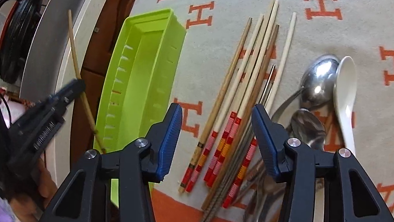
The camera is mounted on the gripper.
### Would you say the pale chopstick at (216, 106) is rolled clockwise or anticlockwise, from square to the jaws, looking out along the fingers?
clockwise

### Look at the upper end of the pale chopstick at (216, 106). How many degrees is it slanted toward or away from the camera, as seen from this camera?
5° toward the camera

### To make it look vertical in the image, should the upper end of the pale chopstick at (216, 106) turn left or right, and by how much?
turn it 22° left

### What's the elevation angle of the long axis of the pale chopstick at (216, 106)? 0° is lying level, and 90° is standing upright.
0°

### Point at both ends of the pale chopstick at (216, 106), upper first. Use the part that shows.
(250, 17) and (180, 192)

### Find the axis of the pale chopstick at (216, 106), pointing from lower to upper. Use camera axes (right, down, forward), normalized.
[0.37, -0.92, -0.13]

